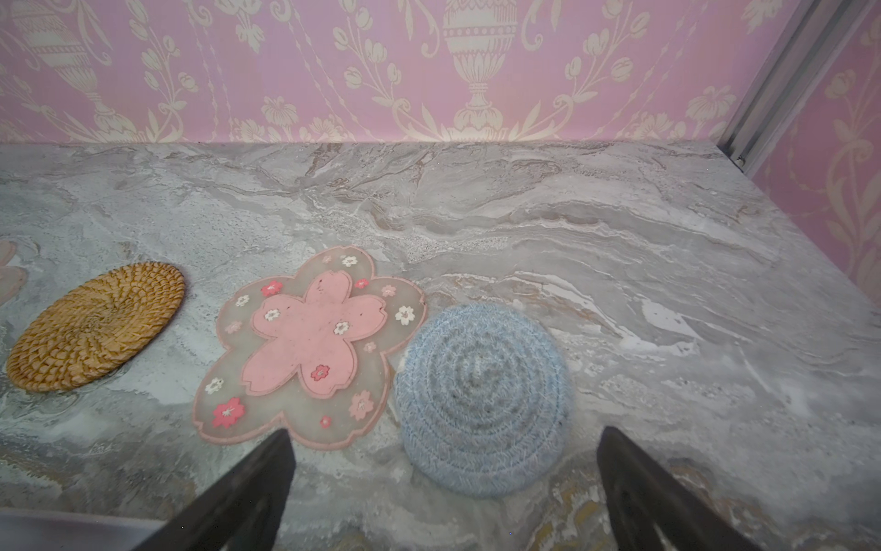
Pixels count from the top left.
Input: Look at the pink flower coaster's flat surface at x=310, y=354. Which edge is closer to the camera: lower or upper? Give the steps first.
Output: Normal (right, down, forward): x=-0.05, y=-0.67, z=-0.74
Result: Lower.
